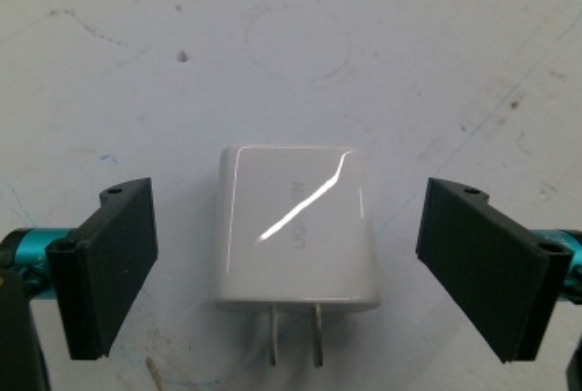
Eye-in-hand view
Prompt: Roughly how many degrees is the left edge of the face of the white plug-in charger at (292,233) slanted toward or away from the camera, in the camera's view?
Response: Toward the camera by 7°.

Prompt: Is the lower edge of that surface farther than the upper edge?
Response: Nope.

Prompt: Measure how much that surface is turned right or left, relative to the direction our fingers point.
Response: Right by 1°.

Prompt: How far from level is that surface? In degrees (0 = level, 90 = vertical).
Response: 2°.

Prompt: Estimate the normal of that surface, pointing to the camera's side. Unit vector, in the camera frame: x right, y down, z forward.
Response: x=0.11, y=-0.41, z=-0.91

